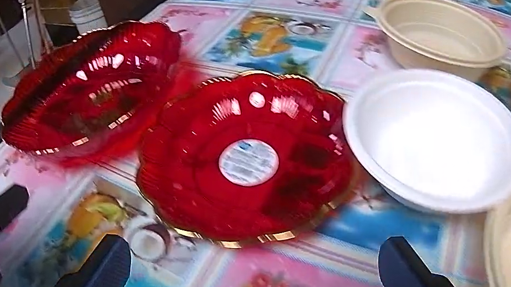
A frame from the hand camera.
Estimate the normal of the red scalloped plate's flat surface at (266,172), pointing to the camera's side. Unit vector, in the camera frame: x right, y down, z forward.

[-0.10, -0.67, -0.74]

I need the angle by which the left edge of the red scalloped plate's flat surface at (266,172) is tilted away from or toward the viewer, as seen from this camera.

Away by 5 deg.

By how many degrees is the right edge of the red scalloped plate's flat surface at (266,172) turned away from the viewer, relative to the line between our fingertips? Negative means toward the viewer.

-6

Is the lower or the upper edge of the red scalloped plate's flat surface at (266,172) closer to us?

Lower.

